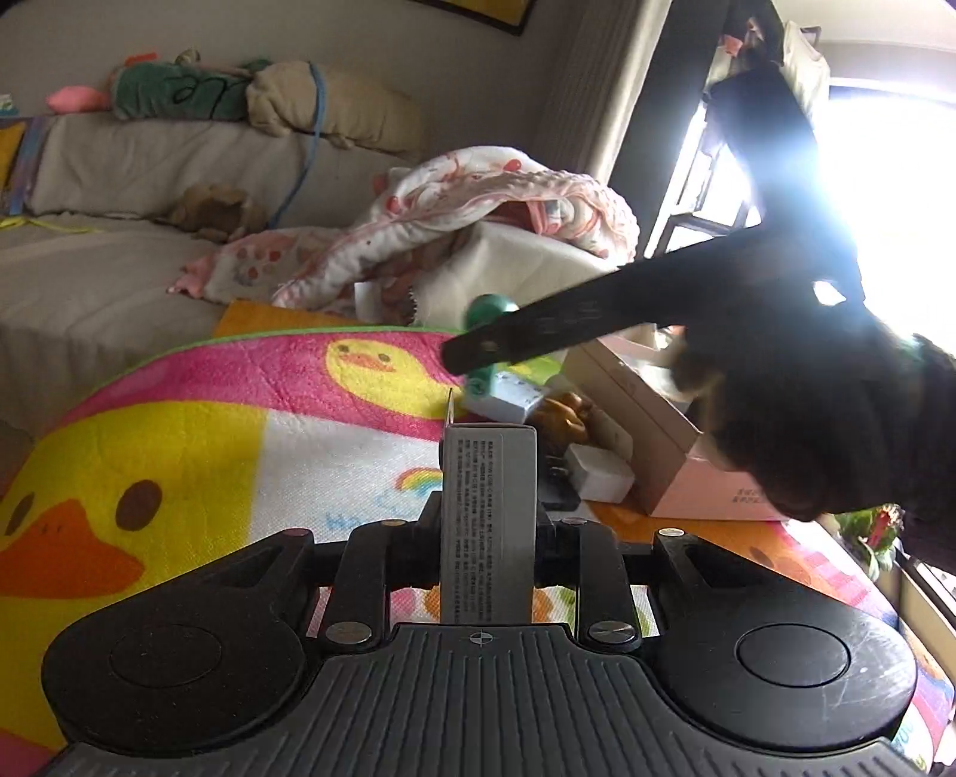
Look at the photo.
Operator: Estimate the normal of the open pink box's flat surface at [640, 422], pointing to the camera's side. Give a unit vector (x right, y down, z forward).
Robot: (-0.91, -0.23, -0.34)
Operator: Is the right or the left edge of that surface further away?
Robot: Left.
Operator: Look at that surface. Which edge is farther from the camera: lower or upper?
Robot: Upper.
